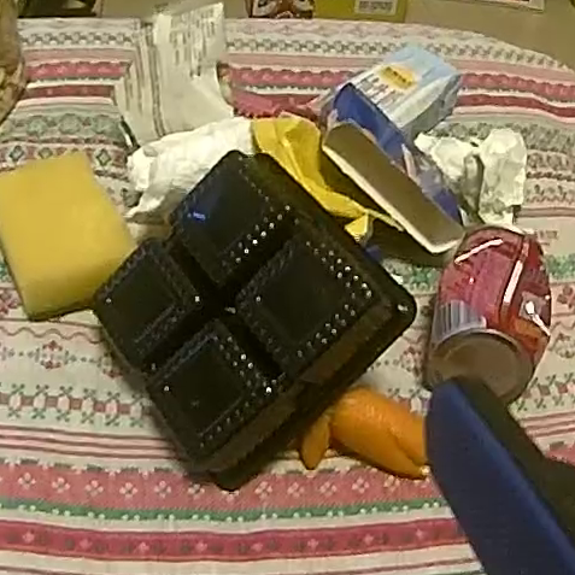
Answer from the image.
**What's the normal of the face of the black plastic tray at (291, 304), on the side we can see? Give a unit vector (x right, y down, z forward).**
(-0.38, -0.25, -0.89)

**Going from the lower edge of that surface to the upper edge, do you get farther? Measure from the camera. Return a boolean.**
True

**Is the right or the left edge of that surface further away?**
Left

